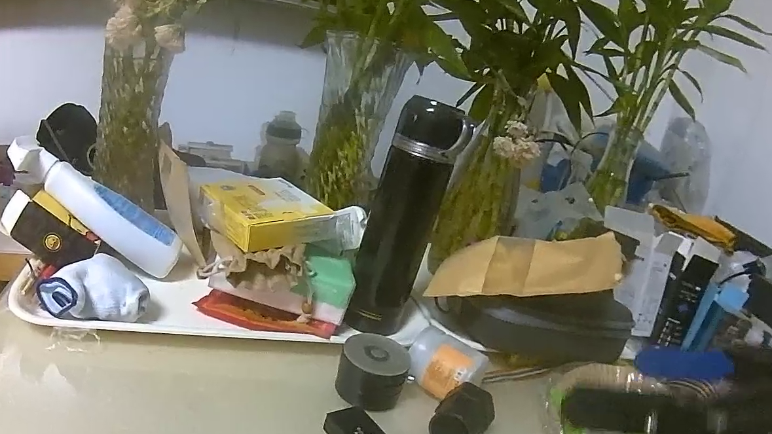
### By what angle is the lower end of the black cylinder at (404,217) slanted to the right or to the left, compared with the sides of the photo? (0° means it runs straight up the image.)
left by 17°

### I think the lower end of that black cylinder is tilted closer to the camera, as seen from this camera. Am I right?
no

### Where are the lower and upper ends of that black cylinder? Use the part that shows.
(368,332) and (440,102)

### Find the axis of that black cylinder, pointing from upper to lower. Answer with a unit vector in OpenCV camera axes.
x=-0.27, y=0.92, z=0.28

